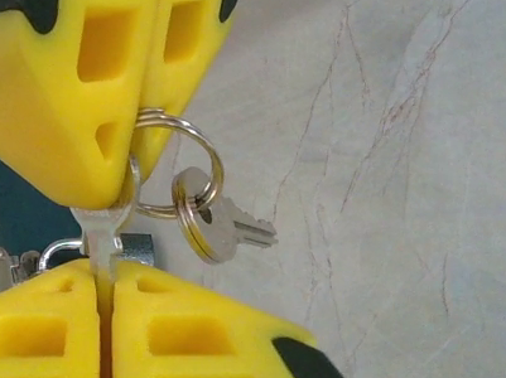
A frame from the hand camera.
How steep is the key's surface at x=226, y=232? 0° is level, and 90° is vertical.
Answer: 81°
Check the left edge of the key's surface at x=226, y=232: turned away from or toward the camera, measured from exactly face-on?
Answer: Toward the camera
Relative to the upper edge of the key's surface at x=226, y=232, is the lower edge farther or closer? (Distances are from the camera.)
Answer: Closer
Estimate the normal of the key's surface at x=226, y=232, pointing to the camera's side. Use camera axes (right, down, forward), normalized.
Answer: (0.86, -0.22, -0.46)
